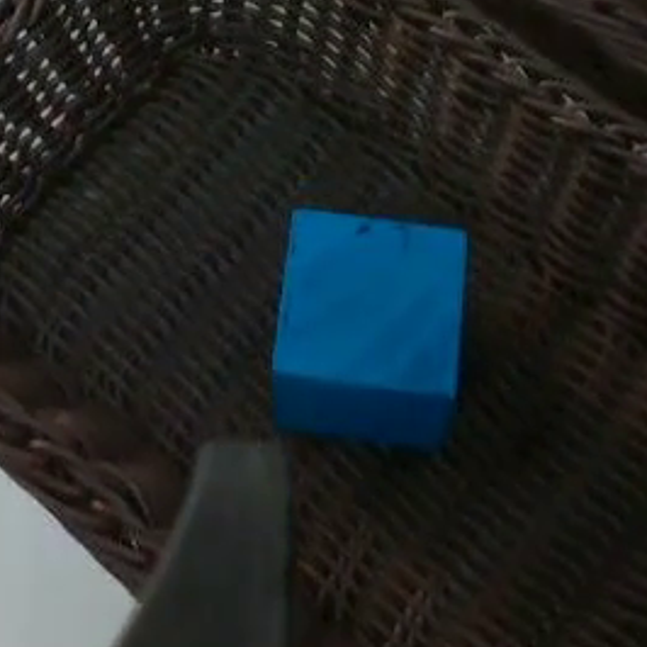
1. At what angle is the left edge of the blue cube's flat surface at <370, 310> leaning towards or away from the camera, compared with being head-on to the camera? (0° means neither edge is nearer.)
Towards the camera by 3 degrees
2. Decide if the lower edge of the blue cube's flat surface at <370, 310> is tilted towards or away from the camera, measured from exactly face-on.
Towards the camera
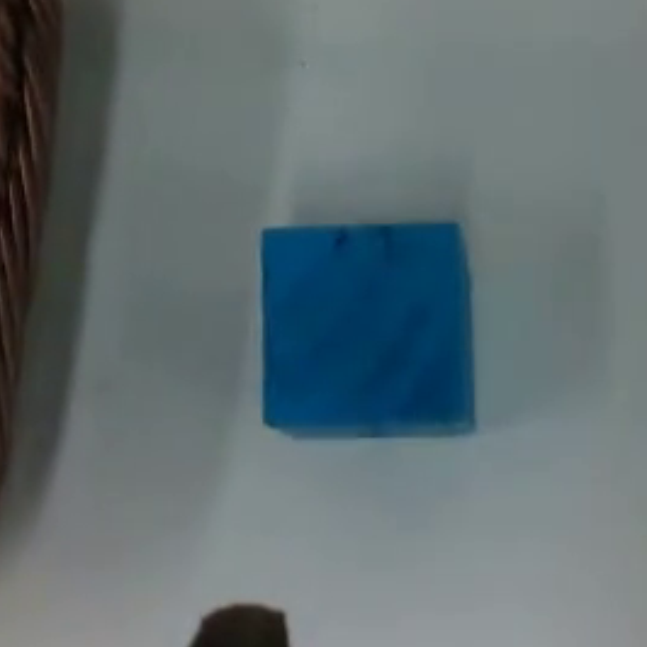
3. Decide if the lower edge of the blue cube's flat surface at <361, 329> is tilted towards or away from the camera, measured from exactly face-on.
Towards the camera
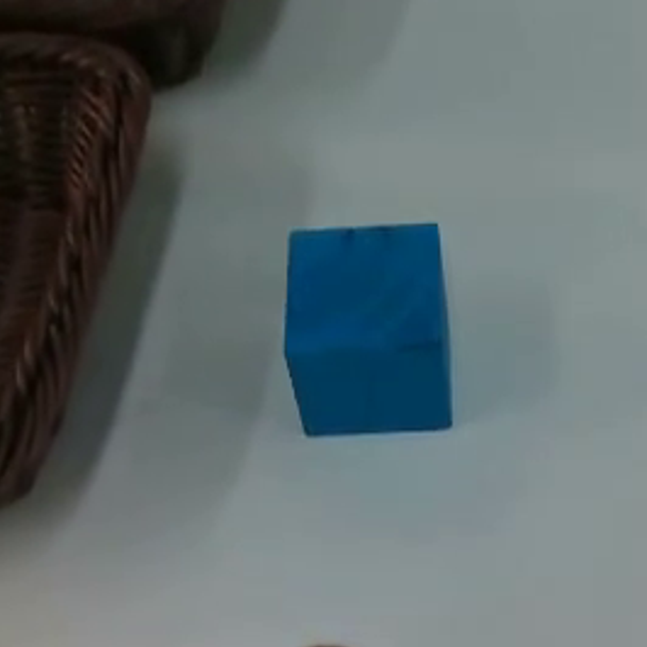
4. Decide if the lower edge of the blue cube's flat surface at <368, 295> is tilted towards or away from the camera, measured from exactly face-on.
Towards the camera
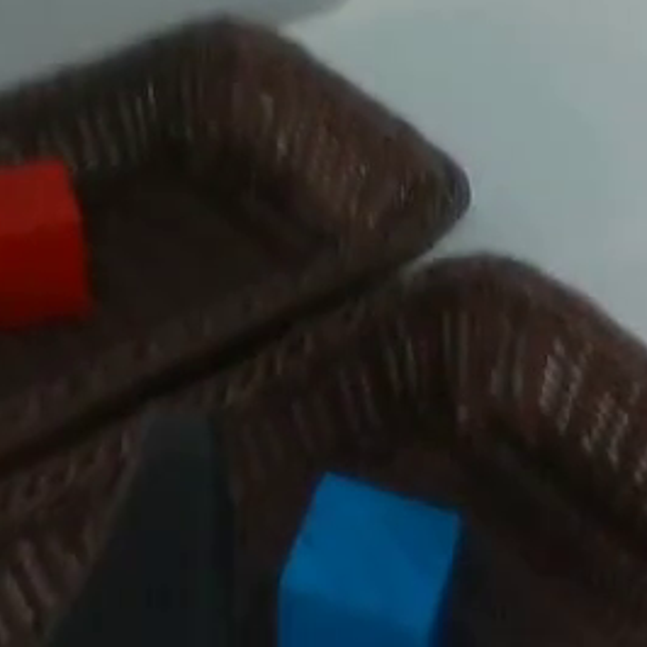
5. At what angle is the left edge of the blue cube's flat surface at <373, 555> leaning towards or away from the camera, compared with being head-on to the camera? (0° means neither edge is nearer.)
Towards the camera by 4 degrees
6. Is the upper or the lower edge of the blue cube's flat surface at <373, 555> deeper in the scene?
The upper edge
